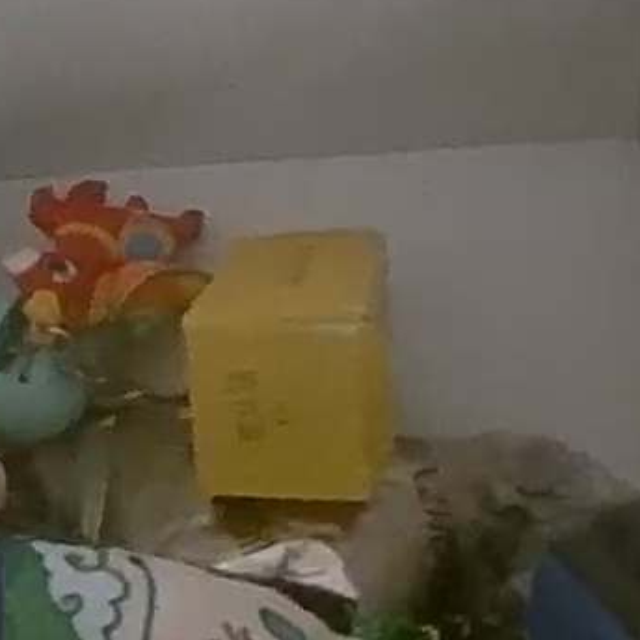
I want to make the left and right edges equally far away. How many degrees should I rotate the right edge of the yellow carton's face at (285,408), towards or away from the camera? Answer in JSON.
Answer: {"turn": "away", "degrees": 16}
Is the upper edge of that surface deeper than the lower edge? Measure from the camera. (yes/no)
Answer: No.
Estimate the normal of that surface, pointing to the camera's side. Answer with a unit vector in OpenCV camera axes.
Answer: [-0.24, 0.24, -0.94]
